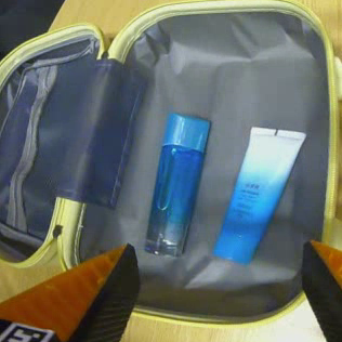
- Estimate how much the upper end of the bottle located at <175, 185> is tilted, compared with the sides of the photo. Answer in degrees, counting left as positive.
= -11
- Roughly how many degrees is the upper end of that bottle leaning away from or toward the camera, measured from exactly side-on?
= 3 degrees away from the camera
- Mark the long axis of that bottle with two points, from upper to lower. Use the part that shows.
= <190, 115> and <162, 255>
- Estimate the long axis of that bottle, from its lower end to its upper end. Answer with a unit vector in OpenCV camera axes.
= [0.18, -0.98, 0.09]
